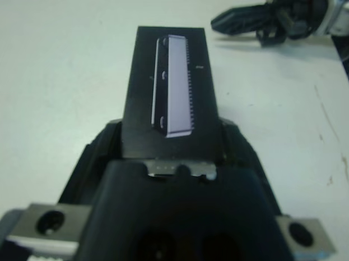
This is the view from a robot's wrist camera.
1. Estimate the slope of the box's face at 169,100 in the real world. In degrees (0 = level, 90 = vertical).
3°.
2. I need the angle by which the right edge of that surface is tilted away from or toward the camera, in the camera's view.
0°.
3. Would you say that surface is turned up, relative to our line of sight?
Yes.
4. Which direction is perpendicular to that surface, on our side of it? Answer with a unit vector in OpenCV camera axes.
x=0.03, y=-0.48, z=-0.88
